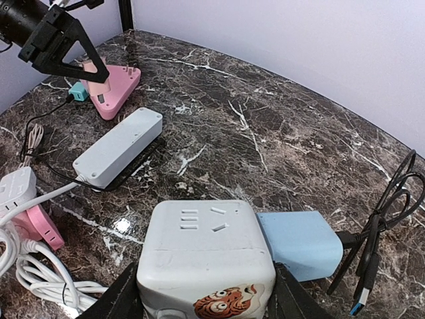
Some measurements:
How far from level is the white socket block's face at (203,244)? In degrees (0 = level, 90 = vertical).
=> 32 deg
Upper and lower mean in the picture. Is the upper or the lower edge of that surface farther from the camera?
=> The upper edge
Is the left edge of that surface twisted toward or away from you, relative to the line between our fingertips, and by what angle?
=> Toward me by 1 deg
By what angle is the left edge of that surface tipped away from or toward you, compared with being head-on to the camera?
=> Toward me by 1 deg
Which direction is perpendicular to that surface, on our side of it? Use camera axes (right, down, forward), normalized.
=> [0.02, -0.92, -0.38]
